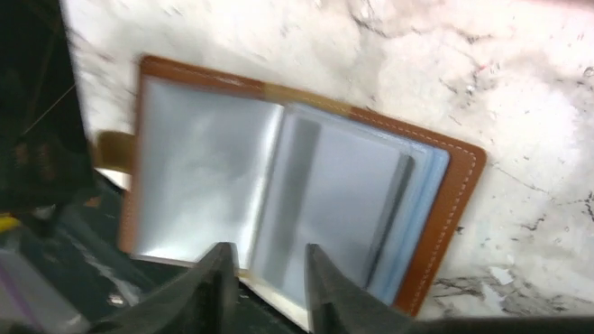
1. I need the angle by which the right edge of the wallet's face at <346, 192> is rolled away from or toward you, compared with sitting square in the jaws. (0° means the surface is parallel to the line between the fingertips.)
Toward me by 27 deg
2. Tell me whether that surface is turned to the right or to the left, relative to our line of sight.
To the left
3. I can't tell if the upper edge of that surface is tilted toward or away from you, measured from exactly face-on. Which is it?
Toward me
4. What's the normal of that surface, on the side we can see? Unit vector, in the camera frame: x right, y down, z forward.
(-0.44, 0.15, -0.89)
